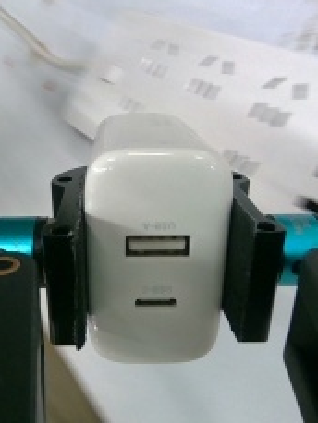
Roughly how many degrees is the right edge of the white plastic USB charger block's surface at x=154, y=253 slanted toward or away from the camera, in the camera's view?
6° away
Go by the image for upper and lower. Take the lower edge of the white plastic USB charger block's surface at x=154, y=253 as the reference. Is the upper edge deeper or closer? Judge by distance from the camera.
closer
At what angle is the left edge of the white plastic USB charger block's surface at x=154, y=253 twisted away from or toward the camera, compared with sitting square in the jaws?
1° away
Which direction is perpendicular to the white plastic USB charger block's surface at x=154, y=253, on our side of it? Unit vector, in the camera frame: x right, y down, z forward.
(0.12, 0.31, -0.95)
